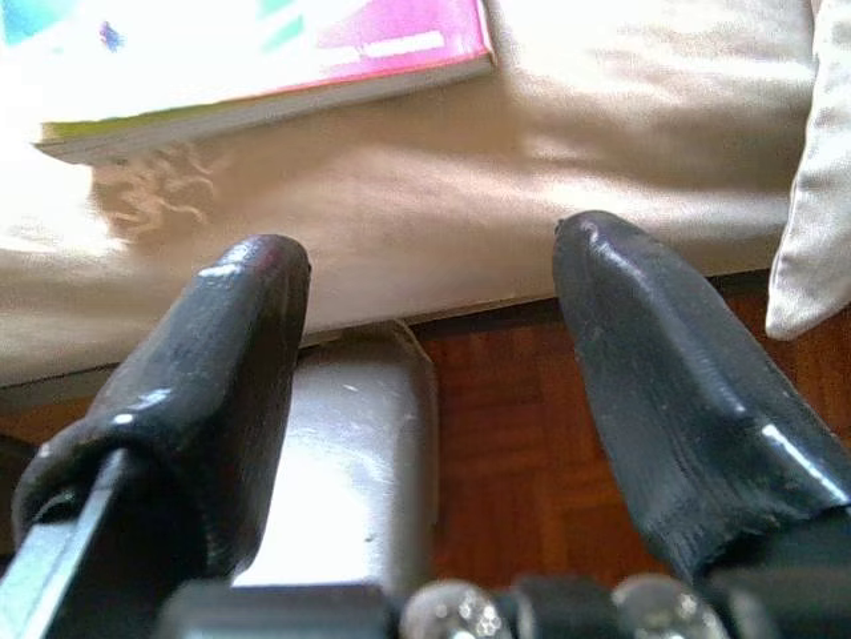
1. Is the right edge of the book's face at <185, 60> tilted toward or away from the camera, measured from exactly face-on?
Toward
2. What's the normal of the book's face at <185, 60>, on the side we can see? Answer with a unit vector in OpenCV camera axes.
x=-0.10, y=0.07, z=-0.99
